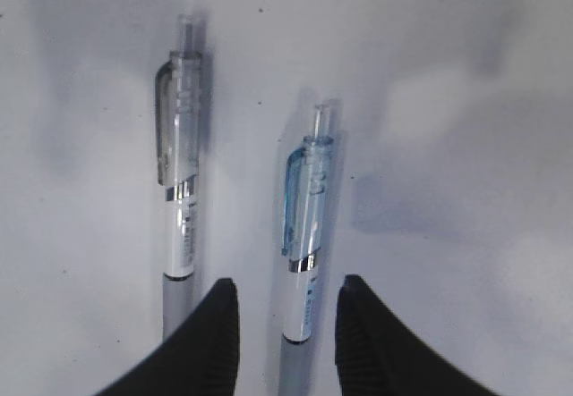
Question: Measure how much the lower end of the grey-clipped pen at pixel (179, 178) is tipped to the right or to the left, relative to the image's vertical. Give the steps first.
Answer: Ends: lower (178, 337); upper (177, 14)
Result: 0 deg

